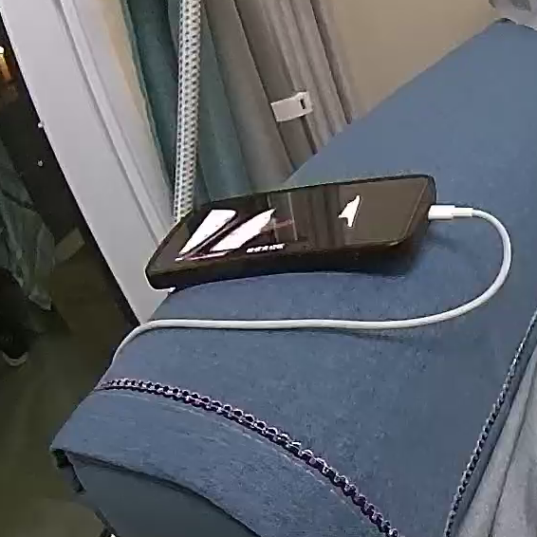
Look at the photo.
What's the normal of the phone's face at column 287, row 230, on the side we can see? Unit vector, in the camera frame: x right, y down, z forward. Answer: (-0.32, -0.80, -0.50)
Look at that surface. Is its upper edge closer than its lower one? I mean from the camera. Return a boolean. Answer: false
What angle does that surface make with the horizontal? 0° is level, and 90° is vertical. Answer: 6°
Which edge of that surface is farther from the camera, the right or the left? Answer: the left edge
